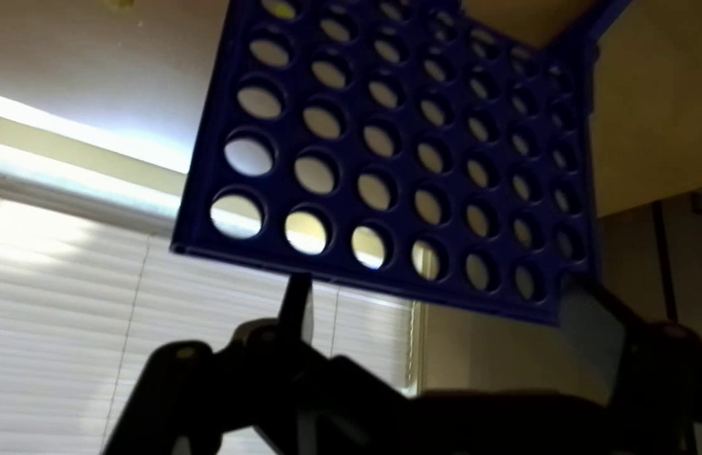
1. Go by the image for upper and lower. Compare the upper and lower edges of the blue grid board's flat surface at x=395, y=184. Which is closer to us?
lower
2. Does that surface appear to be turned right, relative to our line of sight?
yes
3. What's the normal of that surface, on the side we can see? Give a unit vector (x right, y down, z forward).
[0.40, -0.29, -0.87]
